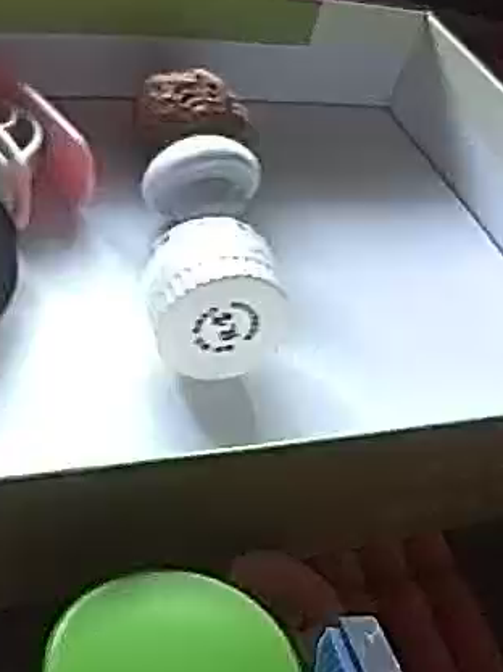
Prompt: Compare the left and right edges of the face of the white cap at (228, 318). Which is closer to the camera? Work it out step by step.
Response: Normal (right, down, forward): [0.26, 0.65, -0.71]
Result: The left edge.

